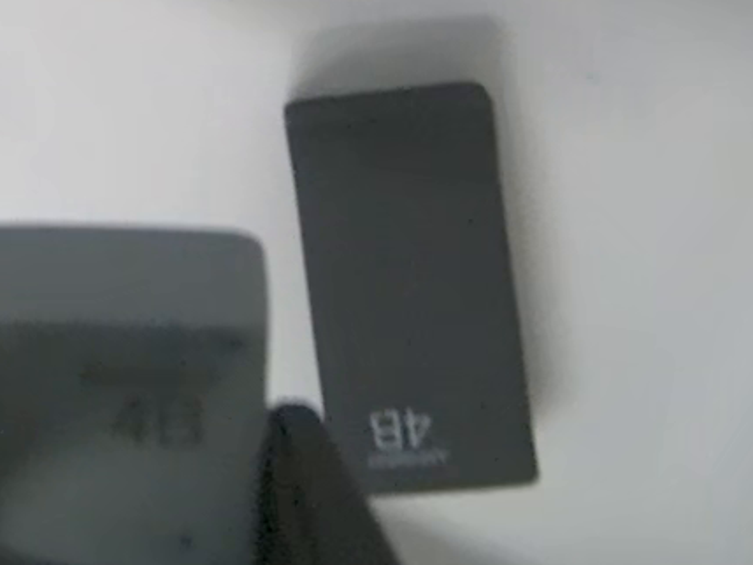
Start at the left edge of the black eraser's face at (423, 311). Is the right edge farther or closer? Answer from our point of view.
farther

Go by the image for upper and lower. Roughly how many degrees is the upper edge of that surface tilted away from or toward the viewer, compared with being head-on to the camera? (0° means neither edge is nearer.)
27 degrees toward

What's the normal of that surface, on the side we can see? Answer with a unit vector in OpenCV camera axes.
(0.13, 0.43, -0.89)

